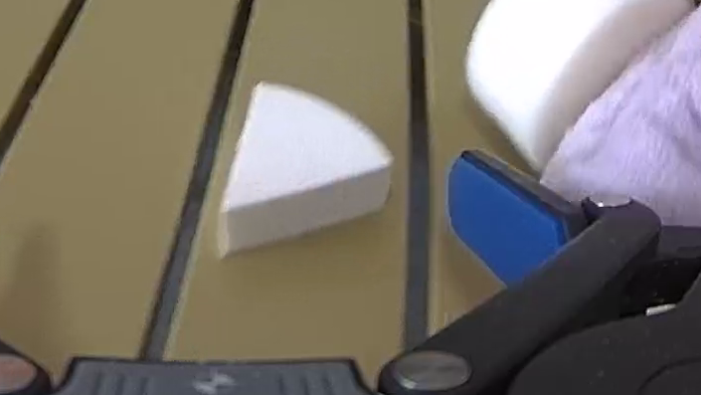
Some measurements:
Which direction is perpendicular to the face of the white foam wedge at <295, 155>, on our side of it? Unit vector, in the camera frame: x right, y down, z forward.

(0.08, -0.58, -0.81)

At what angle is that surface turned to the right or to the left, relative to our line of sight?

To the right by 2°.

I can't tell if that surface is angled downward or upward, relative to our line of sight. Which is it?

Upward.

